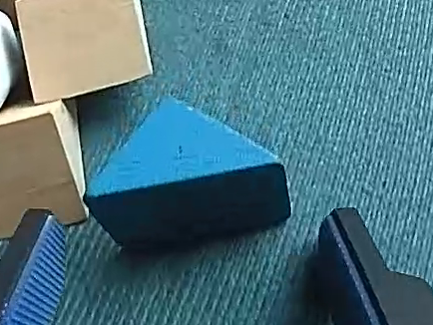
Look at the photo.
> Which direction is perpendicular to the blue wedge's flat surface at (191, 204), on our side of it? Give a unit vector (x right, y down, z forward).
x=0.14, y=0.85, z=-0.51
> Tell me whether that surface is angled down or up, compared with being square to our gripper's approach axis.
down
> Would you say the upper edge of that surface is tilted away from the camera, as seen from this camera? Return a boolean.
false
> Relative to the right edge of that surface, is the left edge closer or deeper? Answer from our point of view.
closer
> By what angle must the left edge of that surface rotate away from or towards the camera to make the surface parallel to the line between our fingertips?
turn it 7° away from the camera
